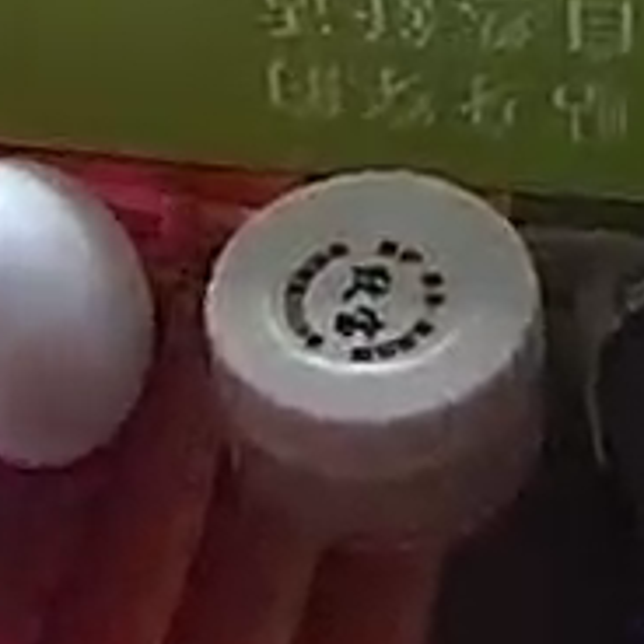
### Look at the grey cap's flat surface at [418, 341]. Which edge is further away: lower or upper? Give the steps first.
Normal (right, down, forward): [-0.10, -0.63, -0.77]
Result: Upper

